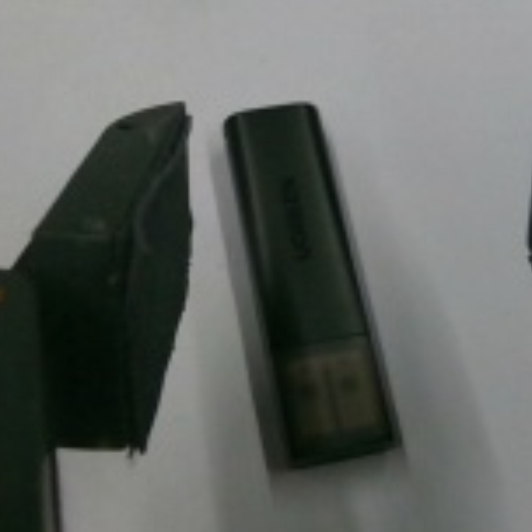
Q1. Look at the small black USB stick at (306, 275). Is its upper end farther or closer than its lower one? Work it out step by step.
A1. Ends: upper (270, 106); lower (345, 459)
Axis, lower to upper (right, down, forward): [-0.17, -0.90, 0.41]
Result: Farther.

